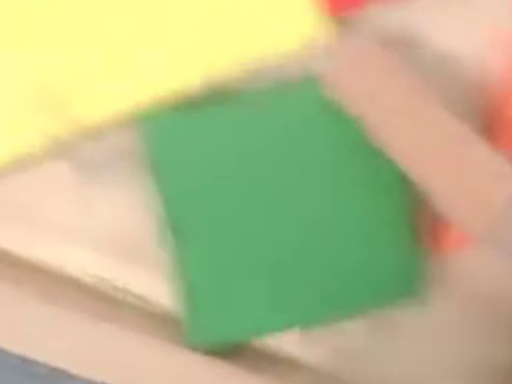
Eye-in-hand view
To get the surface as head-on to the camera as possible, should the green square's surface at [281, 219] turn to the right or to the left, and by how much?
0°

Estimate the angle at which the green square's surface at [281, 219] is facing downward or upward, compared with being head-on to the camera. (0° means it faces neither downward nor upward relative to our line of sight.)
Downward by 16°

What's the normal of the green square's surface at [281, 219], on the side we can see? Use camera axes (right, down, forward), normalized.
[-0.03, 0.25, -0.97]

